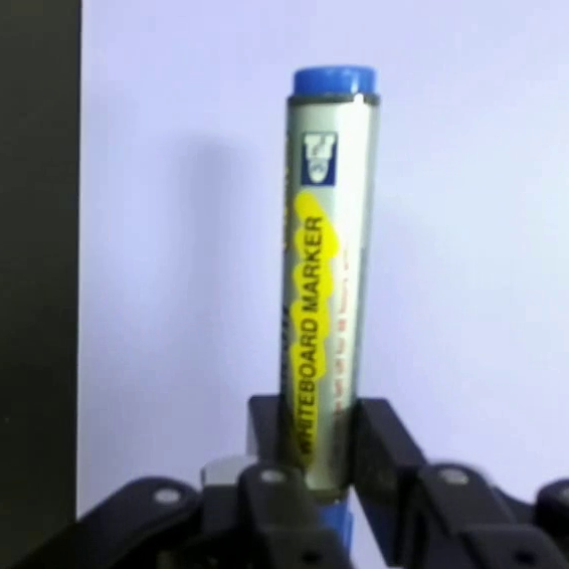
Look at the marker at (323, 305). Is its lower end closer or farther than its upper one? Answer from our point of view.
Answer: Farther.
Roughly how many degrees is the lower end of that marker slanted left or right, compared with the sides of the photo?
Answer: Left by 2°.
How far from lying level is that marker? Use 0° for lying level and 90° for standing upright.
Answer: 0°.
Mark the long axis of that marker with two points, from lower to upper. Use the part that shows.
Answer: (315, 532) and (331, 66)
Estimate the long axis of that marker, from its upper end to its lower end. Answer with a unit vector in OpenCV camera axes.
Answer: [-0.01, 0.97, 0.23]
